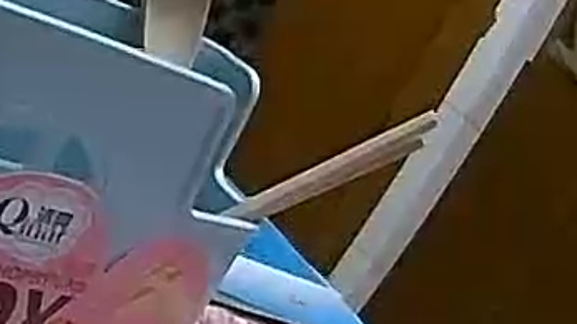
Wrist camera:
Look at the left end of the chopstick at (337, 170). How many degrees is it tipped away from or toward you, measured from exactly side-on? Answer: 4° toward
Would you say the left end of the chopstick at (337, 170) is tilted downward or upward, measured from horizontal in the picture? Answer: down
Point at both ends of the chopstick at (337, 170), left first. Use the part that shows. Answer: (232, 220) and (442, 121)
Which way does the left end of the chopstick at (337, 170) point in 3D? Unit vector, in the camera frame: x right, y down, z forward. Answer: [-0.90, 0.43, -0.03]
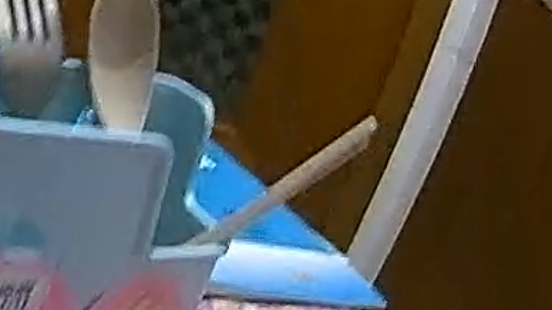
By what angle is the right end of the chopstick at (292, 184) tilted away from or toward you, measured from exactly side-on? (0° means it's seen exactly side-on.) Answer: 3° toward
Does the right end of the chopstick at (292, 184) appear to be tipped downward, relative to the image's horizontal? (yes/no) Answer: no
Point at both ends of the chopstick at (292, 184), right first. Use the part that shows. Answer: (378, 124) and (205, 244)
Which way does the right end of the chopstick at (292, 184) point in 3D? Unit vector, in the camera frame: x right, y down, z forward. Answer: [0.82, -0.56, -0.05]
